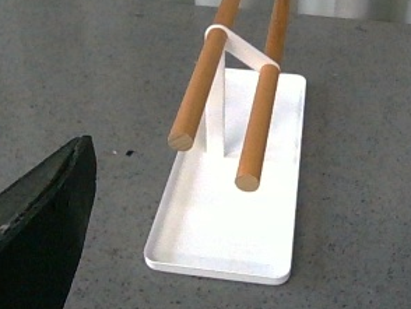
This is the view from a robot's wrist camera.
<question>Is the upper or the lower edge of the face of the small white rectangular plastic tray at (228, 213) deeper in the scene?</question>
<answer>The upper edge.</answer>
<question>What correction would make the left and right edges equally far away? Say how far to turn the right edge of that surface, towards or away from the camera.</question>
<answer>0 degrees.</answer>
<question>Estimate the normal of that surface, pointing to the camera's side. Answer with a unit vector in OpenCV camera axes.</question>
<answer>[-0.02, -0.73, -0.68]</answer>
